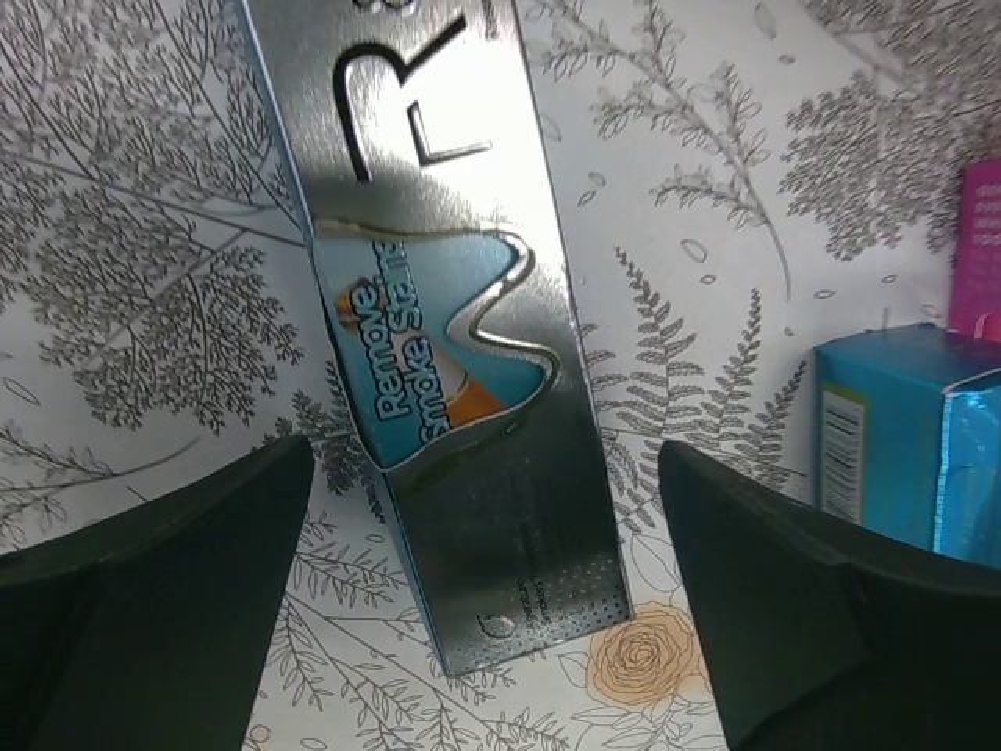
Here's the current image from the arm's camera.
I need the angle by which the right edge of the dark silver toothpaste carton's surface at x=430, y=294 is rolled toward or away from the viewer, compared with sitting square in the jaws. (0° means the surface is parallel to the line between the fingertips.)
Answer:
8 deg away from the viewer
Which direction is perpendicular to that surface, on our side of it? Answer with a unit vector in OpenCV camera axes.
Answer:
(0.16, 0.23, -0.96)
